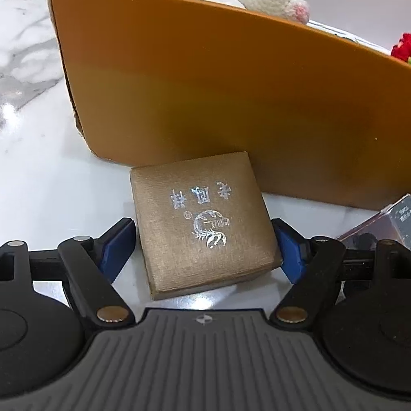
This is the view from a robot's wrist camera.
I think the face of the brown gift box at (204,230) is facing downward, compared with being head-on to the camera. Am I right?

No.

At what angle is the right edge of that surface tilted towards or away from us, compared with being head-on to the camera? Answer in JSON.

{"direction": "away", "degrees": 6}

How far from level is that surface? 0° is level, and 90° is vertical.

4 degrees.

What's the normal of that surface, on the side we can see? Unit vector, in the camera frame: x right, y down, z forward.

x=0.10, y=-0.31, z=-0.94

